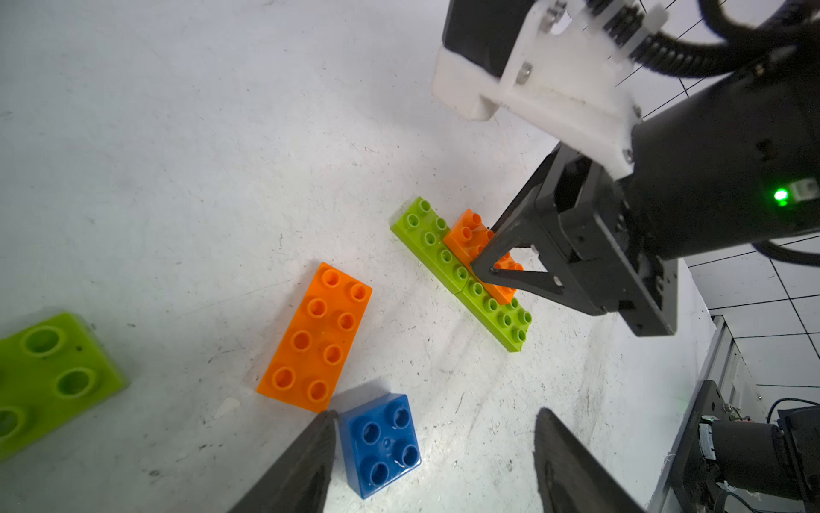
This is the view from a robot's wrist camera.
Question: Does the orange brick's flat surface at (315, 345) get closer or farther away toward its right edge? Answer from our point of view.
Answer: farther away

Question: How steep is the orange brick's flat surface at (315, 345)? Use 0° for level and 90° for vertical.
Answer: 0°

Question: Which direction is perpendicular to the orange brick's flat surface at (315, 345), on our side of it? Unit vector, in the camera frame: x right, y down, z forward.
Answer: (0.50, -0.30, -0.81)

